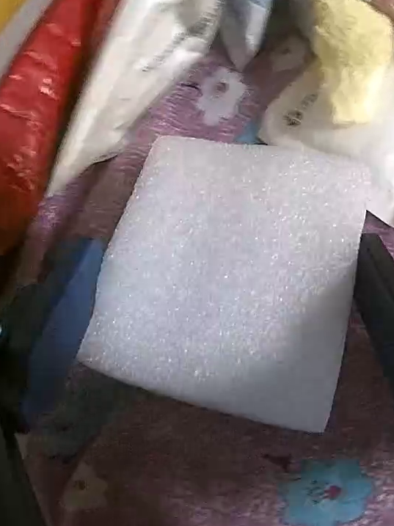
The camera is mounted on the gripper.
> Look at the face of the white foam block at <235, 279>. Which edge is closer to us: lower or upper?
lower
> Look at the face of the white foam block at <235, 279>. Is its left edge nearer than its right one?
nope
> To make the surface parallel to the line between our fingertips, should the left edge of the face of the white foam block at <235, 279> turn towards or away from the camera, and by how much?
turn it towards the camera by 11 degrees
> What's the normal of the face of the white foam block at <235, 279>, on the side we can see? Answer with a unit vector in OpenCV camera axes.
x=-0.24, y=-0.34, z=-0.91
